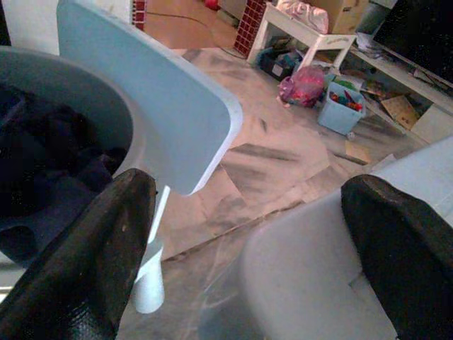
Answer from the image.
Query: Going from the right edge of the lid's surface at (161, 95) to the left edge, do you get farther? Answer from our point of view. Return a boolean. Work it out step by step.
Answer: Normal (right, down, forward): (-0.52, 0.32, -0.79)
Result: true
